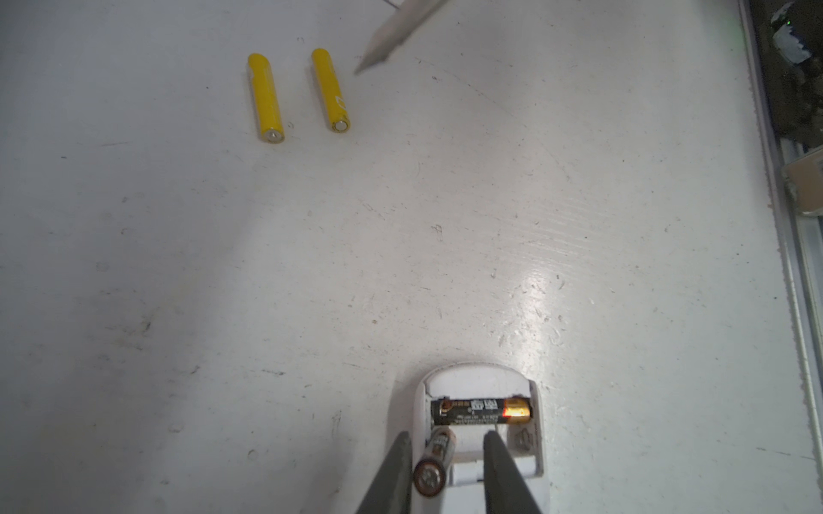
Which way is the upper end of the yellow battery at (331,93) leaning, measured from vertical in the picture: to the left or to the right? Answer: Left.
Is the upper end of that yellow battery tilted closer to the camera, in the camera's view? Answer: No.
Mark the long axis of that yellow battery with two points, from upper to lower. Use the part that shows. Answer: (318,48) and (342,132)
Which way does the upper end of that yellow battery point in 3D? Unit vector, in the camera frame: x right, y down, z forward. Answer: (-0.30, -0.92, 0.26)
